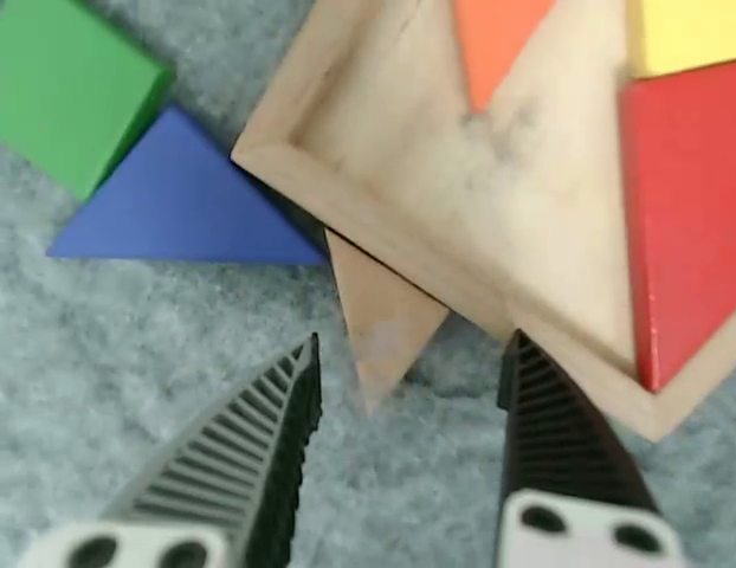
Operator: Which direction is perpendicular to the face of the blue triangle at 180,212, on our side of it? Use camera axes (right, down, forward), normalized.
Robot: x=-0.09, y=0.23, z=-0.97
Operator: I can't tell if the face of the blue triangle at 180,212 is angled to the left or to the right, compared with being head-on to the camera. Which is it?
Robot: To the left
